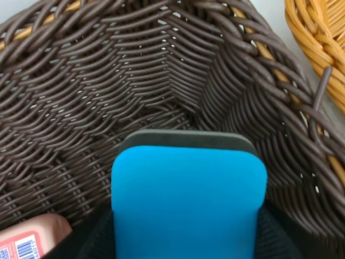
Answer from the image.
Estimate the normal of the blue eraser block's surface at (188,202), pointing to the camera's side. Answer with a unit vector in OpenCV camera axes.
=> [-0.01, 0.31, -0.95]
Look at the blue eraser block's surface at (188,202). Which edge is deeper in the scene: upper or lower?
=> the lower edge
